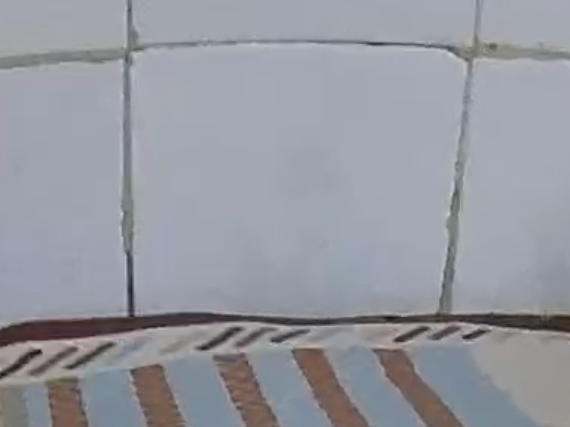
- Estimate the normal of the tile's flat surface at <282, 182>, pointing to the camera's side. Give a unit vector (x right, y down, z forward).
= (0.24, 0.26, -0.93)
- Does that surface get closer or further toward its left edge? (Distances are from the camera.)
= Closer.
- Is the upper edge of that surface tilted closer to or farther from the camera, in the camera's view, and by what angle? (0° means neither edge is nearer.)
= Closer by 14 deg.
